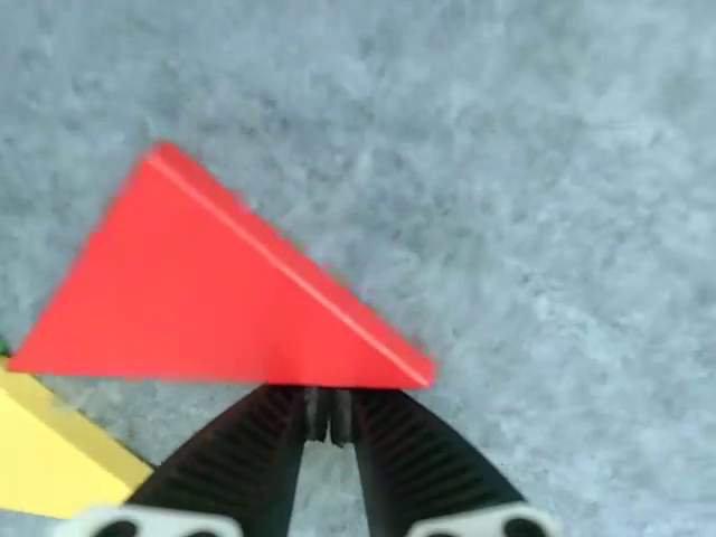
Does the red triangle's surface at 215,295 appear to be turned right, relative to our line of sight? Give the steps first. Normal (right, down, forward): [-0.08, 0.46, -0.88]
Result: no
